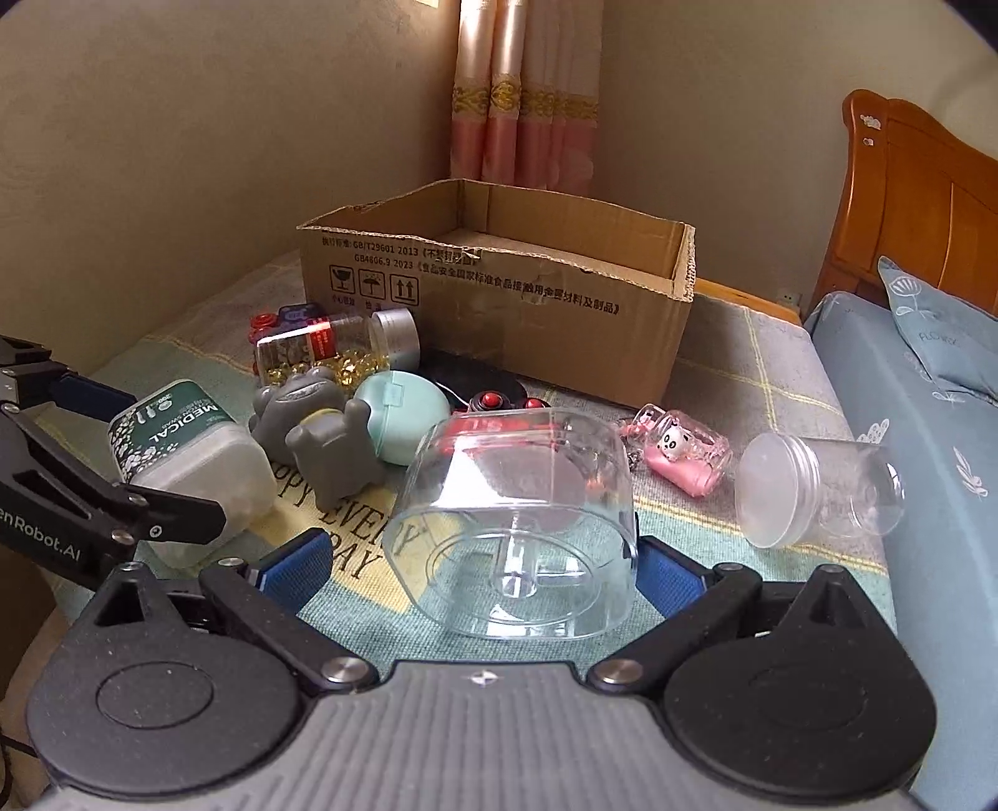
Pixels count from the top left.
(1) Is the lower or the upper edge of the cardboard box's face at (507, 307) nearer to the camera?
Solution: the upper edge
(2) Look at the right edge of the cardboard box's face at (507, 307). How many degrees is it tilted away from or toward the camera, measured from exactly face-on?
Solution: 21° toward the camera
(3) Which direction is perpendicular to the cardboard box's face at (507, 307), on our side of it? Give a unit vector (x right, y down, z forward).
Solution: x=-0.35, y=0.54, z=-0.76
